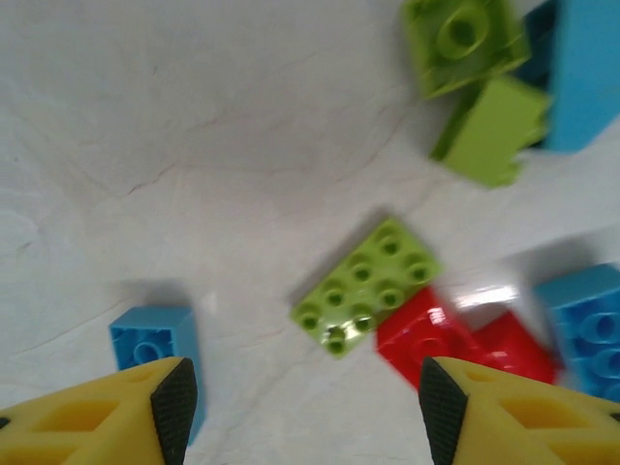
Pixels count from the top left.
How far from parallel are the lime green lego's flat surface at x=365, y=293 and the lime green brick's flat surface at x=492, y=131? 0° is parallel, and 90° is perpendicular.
2 deg.
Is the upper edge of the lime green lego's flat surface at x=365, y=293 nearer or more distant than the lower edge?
Nearer.
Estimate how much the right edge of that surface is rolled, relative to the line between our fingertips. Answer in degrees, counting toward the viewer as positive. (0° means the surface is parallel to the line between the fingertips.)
10
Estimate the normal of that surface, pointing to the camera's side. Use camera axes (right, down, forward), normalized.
[-0.15, 0.25, -0.96]
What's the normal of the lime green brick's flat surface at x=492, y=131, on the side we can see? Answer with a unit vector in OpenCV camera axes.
[-0.14, 0.28, -0.95]
